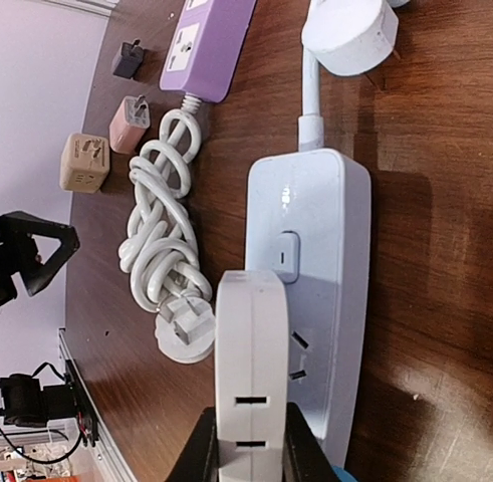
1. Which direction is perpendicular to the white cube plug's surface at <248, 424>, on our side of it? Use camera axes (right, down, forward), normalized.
(0.02, -0.01, -1.00)
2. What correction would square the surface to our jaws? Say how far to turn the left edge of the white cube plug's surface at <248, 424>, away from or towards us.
turn it 1° away from us
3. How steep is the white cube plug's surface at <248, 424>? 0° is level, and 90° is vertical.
51°
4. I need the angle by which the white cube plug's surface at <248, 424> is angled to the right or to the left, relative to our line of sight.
2° right
